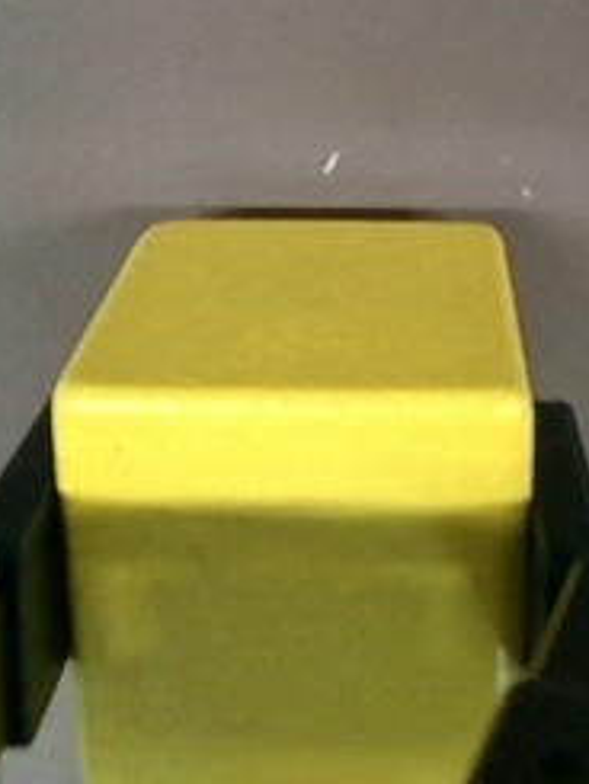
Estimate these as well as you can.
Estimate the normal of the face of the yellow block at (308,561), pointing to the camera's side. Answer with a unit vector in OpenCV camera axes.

[-0.06, 0.41, -0.91]

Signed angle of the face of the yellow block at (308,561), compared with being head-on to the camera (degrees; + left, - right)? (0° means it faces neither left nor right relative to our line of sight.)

3

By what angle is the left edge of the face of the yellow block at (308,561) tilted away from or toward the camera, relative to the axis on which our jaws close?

0°

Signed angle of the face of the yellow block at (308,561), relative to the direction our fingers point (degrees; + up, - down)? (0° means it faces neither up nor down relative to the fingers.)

-1

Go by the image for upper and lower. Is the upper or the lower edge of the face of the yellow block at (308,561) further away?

lower

